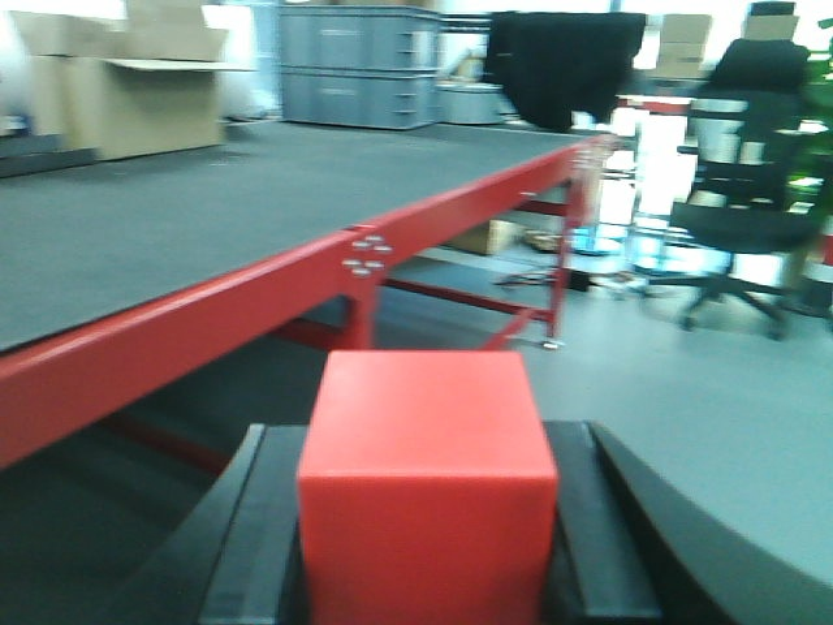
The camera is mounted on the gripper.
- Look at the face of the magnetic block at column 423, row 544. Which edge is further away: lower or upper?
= Lower.
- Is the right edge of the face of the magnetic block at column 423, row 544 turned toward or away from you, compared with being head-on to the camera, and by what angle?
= Away by 2°.
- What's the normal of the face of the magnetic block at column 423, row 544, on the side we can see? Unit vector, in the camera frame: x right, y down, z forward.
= (0.01, 0.39, -0.92)
